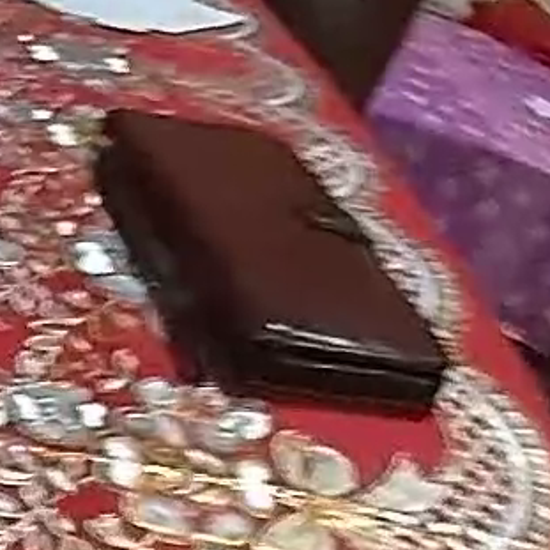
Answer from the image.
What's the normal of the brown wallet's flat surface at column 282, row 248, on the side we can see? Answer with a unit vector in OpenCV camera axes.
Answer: x=0.31, y=-0.84, z=-0.45
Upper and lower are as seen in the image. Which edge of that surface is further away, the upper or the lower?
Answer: The upper edge.
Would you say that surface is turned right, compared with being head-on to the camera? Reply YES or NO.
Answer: YES
